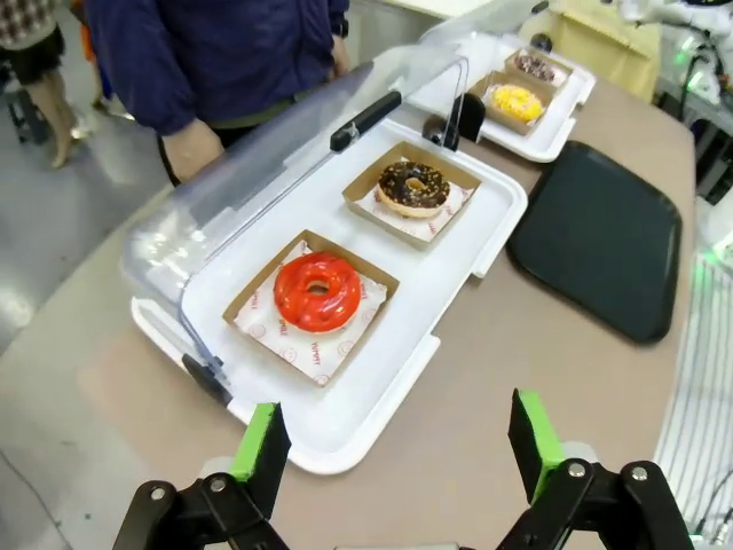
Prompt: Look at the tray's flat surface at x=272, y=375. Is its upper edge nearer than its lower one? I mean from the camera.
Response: no

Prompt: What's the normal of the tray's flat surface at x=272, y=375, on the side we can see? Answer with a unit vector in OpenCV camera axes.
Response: [0.05, -0.55, -0.83]

